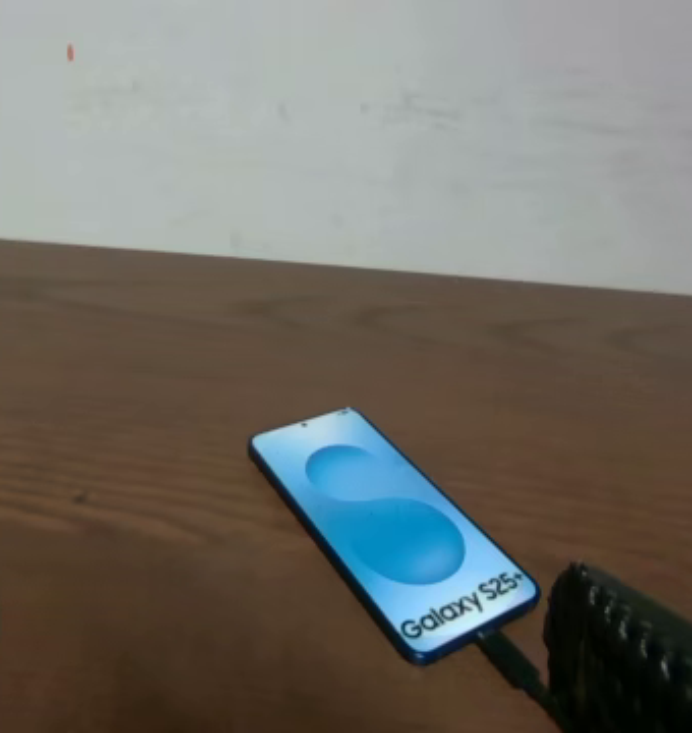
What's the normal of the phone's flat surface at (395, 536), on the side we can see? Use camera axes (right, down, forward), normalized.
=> x=0.10, y=-0.84, z=-0.53
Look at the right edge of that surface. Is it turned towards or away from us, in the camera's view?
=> Away.
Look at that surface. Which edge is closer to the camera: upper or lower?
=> Lower.
